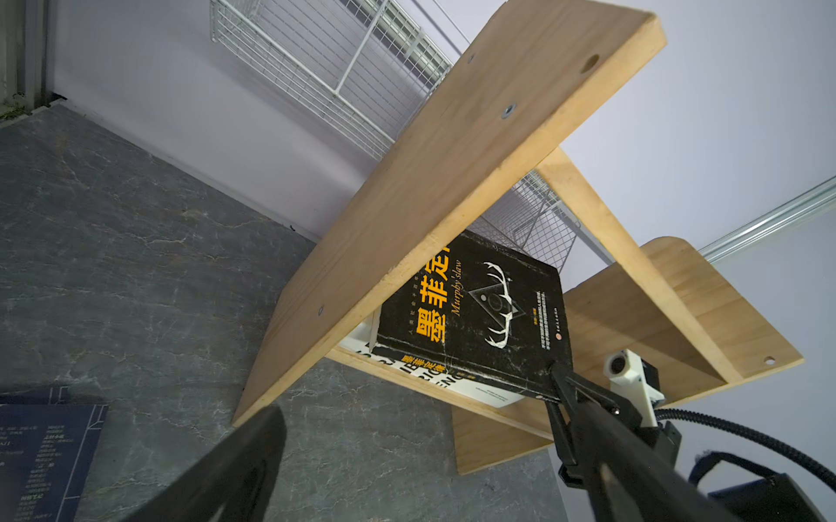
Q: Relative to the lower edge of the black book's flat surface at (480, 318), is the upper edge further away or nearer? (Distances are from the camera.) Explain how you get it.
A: Normal (right, down, forward): (0.42, -0.43, -0.80)
Result: further away
